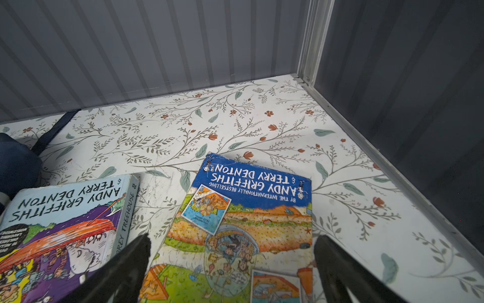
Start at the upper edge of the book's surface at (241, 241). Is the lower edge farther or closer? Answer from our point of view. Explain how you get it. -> Normal (right, down, forward): (0.04, -0.67, -0.74)
Result: Closer
